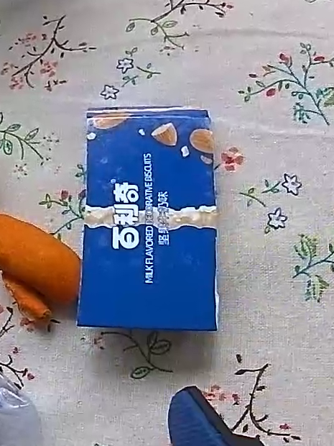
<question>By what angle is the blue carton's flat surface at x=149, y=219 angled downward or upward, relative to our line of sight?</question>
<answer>18 degrees up</answer>
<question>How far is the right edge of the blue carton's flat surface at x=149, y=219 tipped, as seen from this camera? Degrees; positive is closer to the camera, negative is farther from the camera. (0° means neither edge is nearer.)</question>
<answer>-1</answer>
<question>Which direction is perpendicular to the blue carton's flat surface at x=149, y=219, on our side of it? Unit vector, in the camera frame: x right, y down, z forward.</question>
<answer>x=0.06, y=-0.30, z=-0.95</answer>
